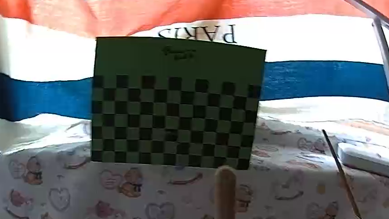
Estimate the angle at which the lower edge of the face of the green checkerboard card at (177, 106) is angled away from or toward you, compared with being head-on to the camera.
8 degrees away
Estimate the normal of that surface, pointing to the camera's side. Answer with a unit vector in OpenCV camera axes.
(0.04, 0.14, -0.99)
